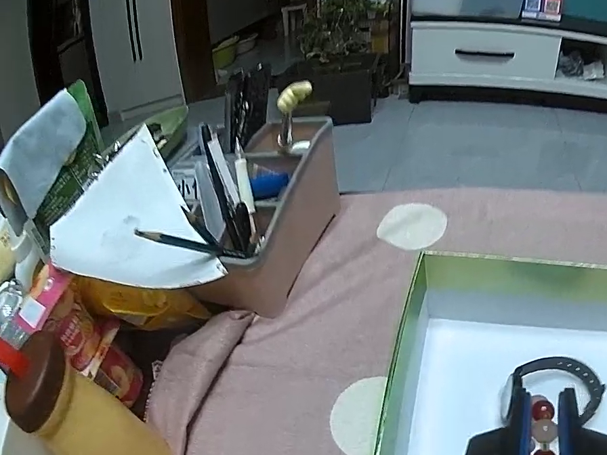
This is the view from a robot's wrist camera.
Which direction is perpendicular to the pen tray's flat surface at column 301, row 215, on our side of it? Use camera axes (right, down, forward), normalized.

x=0.88, y=0.12, z=-0.46

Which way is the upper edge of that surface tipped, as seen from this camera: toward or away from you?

toward

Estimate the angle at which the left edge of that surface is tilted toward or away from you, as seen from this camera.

toward by 62°

